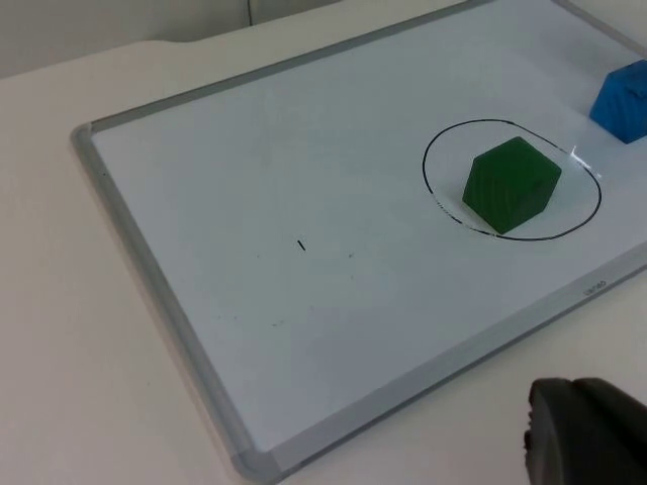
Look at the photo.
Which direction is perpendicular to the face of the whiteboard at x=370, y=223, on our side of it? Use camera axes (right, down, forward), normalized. (0.00, -0.66, -0.75)
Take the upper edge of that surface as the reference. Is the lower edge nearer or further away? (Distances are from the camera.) nearer
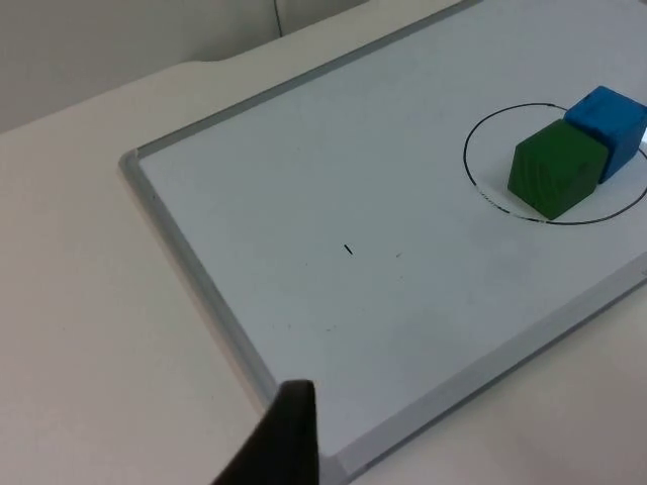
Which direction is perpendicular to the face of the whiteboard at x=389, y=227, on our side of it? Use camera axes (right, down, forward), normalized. (-0.12, -0.66, -0.75)
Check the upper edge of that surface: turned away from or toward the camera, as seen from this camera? away
